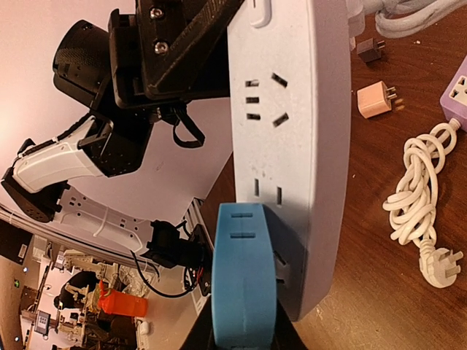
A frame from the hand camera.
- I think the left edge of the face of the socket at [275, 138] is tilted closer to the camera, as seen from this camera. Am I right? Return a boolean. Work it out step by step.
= Normal (right, down, forward): x=-0.77, y=0.23, z=-0.59
Result: False
